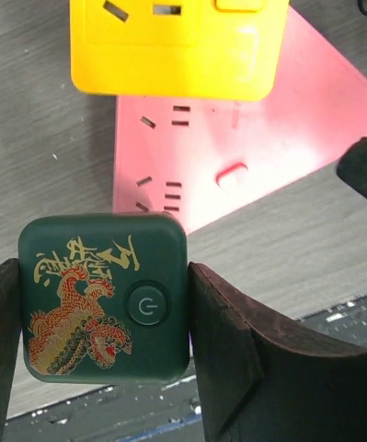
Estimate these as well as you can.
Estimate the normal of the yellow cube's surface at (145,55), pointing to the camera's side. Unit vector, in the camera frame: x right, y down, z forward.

[0.06, 0.44, -0.90]

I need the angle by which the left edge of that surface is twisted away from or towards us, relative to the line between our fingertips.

6° away

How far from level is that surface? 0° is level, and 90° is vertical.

10°

